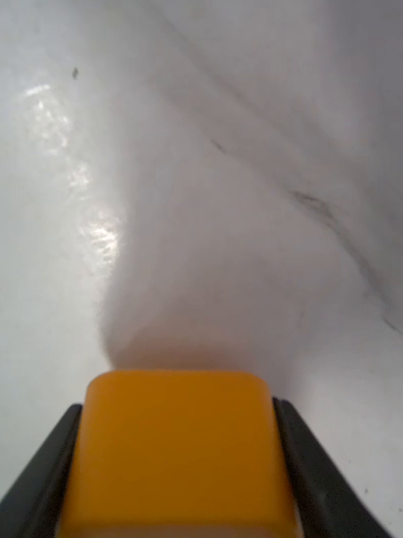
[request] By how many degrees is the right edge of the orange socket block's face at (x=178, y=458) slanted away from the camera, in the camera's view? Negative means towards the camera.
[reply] 2
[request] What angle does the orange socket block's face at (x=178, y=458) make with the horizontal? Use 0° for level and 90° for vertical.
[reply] 61 degrees
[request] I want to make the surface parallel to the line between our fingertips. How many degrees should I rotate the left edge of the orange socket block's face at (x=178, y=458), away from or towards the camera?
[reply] turn it away from the camera by 3 degrees
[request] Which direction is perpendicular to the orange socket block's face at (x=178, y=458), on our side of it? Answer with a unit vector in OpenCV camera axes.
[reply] x=0.09, y=-0.51, z=-0.86
